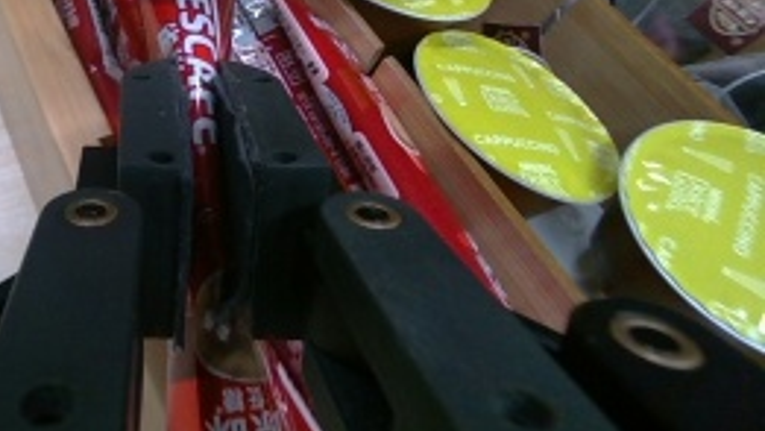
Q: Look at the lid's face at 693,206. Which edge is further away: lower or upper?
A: upper
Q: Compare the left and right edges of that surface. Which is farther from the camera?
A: right
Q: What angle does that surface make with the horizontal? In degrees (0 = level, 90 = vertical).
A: 9°
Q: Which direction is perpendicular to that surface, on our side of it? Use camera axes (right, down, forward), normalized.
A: (0.24, -0.48, -0.84)
